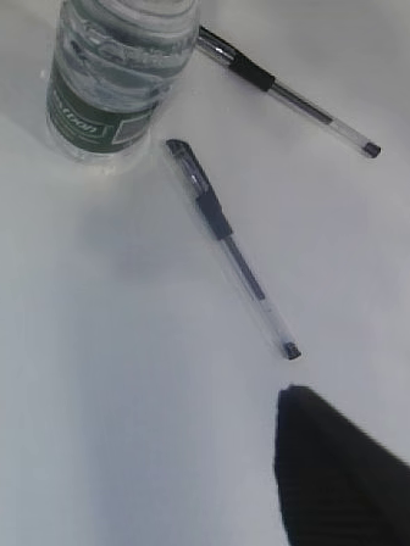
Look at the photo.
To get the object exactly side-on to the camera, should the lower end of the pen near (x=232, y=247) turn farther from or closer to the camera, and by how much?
turn it closer to the camera by 2 deg
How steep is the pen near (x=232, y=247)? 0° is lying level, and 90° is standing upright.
3 deg
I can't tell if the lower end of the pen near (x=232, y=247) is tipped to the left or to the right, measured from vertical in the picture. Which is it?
right
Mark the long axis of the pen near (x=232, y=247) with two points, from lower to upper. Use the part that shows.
(x=293, y=359) and (x=173, y=137)
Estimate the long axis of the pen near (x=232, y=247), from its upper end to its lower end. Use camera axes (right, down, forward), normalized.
x=0.47, y=0.88, z=0.05
